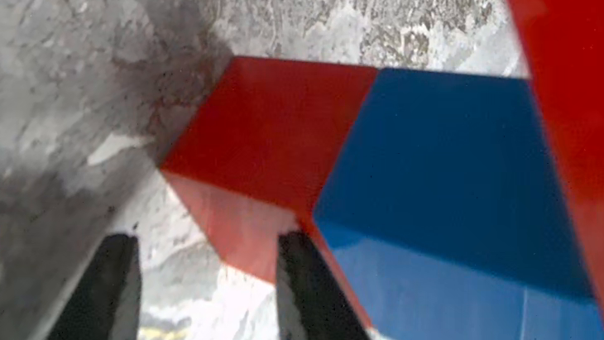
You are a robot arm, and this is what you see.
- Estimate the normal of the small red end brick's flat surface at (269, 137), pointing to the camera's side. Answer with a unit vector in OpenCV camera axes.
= [-0.39, -0.58, -0.71]
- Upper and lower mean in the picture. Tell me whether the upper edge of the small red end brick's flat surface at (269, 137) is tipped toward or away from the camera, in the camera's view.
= away
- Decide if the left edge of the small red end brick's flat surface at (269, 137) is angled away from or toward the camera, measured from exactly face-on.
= away
